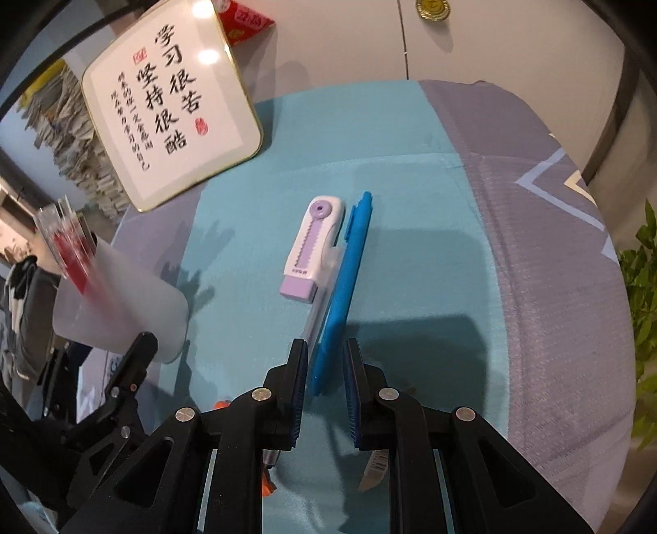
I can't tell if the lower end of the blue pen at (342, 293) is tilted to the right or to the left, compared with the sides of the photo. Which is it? To the left.
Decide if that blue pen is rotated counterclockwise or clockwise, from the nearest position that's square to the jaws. Clockwise.
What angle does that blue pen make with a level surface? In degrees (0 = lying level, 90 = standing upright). 0 degrees.
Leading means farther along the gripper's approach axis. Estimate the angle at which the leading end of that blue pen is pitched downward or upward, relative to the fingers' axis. Upward by 56 degrees.
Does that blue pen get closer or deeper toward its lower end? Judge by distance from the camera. Closer.
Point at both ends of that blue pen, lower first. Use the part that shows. (316, 396) and (366, 191)
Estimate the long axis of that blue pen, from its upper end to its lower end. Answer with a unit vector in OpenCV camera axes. [-0.25, 0.89, -0.38]
